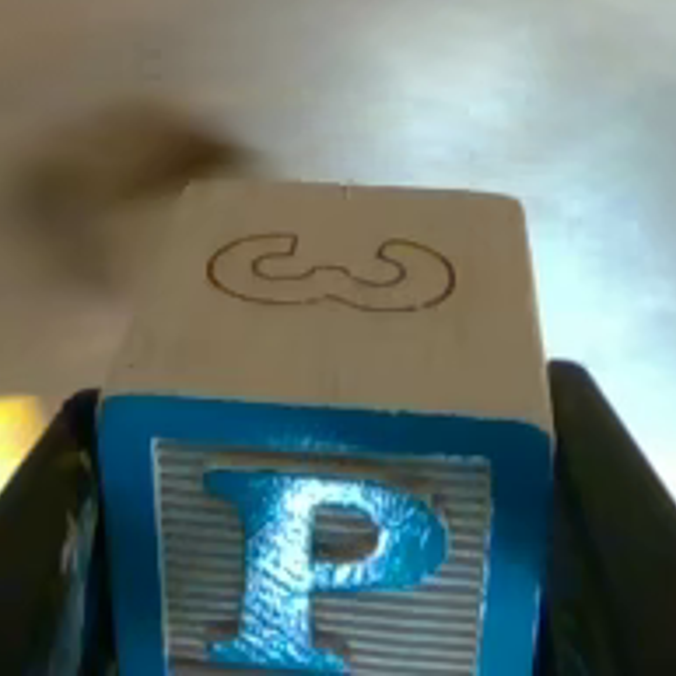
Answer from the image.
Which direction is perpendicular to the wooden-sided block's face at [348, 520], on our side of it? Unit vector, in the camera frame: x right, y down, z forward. x=-0.05, y=0.51, z=-0.86
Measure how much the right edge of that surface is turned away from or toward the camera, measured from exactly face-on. 3° toward.
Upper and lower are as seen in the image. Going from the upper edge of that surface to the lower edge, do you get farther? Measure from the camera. Yes.
